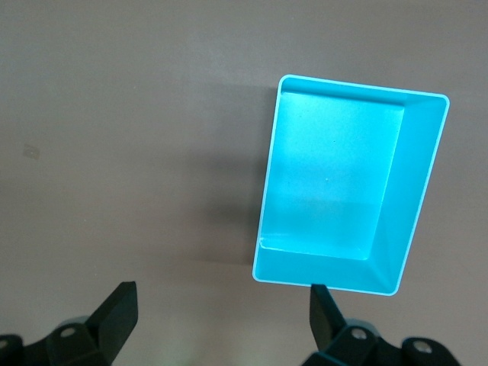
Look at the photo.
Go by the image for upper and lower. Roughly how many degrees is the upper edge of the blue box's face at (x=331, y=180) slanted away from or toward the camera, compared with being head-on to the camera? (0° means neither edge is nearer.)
13° toward
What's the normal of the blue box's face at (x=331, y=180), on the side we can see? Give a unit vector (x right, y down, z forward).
x=-0.03, y=0.23, z=-0.97
